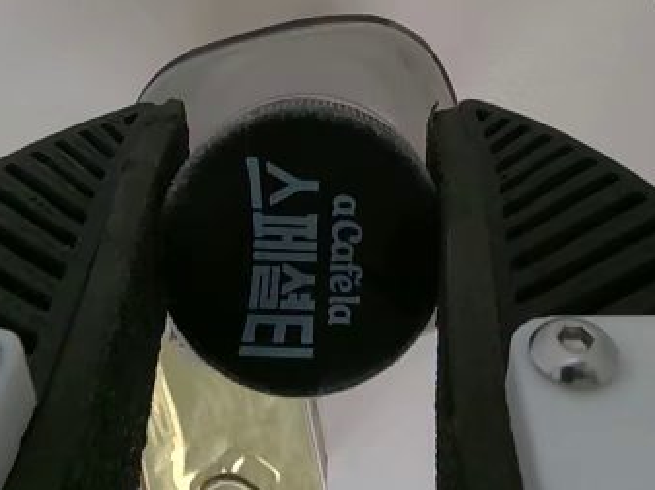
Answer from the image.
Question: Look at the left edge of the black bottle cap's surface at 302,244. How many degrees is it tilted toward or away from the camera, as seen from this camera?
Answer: Away by 2 degrees.

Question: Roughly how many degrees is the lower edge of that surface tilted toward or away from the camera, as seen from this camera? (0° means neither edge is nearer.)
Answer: Away by 17 degrees.

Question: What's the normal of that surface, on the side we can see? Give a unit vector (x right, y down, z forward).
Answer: x=0.00, y=0.30, z=-0.95

